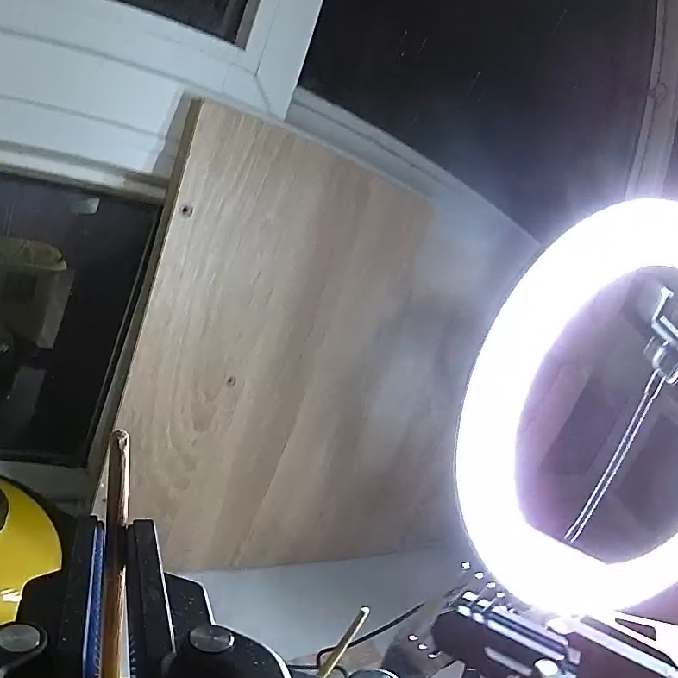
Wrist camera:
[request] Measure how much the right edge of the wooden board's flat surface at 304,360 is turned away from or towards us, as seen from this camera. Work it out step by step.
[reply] Normal (right, down, forward): [0.63, 0.32, -0.70]
Result: away by 39°
